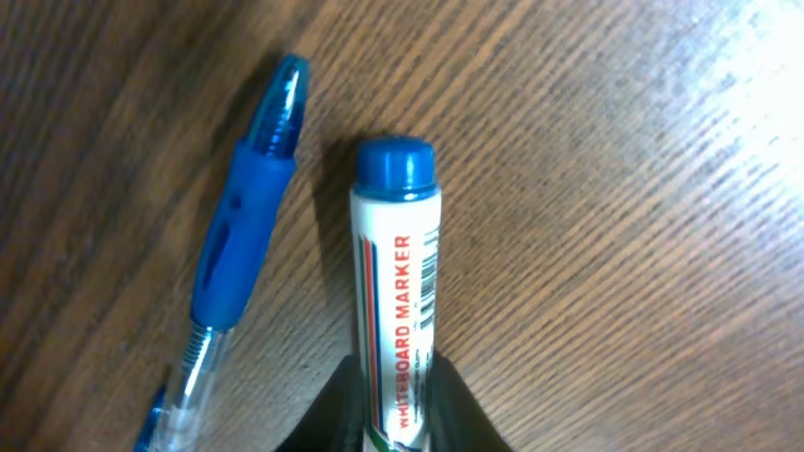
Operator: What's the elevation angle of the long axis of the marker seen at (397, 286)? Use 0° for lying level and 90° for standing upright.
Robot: 2 degrees.
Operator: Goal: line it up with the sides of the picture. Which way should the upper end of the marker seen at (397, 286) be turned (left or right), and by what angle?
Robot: 0 degrees.
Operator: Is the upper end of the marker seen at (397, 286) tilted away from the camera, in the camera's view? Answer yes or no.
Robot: No.
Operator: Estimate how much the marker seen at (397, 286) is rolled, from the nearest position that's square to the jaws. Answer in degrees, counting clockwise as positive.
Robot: 0
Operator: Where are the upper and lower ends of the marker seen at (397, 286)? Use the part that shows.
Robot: (397, 137) and (397, 451)
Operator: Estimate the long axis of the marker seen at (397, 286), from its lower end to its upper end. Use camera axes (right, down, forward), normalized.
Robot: [0.00, -0.94, -0.34]
